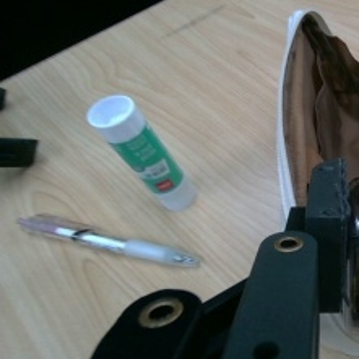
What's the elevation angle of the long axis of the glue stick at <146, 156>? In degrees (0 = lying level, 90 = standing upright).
88°
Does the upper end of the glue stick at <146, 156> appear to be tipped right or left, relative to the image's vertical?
left
